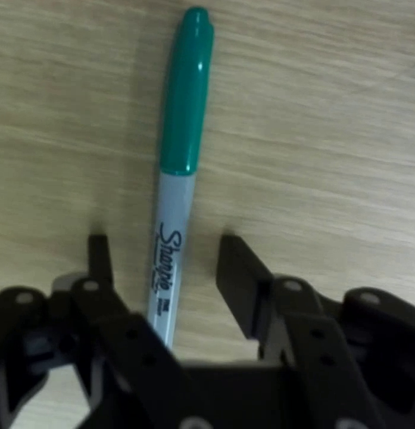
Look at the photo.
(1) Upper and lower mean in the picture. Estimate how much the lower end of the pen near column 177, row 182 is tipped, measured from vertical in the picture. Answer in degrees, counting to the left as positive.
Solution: 6
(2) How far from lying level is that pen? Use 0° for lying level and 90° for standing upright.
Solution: 0°
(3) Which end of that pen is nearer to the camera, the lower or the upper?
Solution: Upper
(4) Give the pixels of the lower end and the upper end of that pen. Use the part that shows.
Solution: column 159, row 345 and column 197, row 7
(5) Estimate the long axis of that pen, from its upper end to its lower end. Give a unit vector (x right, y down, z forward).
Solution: x=-0.13, y=0.93, z=0.36
